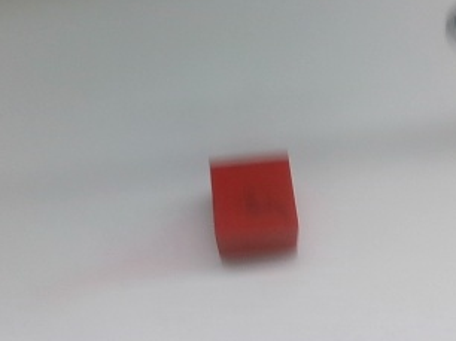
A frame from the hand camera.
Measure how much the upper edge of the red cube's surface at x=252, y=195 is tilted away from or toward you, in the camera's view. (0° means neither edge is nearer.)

4 degrees away

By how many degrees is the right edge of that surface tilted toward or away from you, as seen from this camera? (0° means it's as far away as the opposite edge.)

1 degree toward

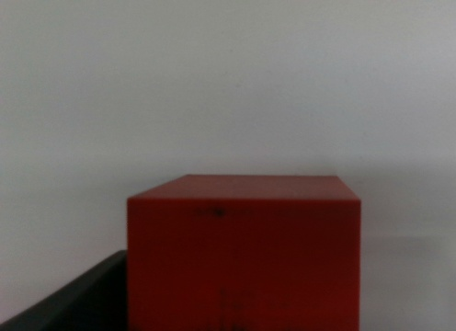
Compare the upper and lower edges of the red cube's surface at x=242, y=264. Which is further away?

Lower

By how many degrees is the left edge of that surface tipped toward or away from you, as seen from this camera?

5 degrees away

